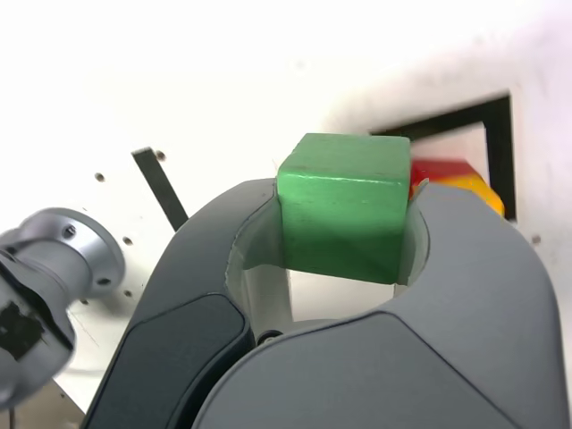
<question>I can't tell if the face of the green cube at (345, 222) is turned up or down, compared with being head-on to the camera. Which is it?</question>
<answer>Down</answer>
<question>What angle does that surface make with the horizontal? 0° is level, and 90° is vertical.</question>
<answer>10°</answer>
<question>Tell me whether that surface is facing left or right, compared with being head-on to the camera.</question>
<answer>Left</answer>
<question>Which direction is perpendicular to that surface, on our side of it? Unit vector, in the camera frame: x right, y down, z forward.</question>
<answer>x=-0.27, y=0.45, z=-0.85</answer>
